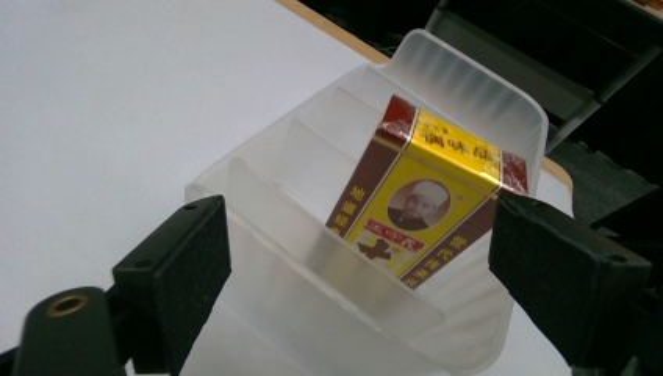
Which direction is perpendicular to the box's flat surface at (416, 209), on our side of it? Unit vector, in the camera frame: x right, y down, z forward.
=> [-0.30, 0.66, -0.69]
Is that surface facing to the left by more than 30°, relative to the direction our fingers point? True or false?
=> false
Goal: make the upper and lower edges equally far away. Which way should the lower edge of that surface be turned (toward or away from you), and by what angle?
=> turn it toward me by 45°
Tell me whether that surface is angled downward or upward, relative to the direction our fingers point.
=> down
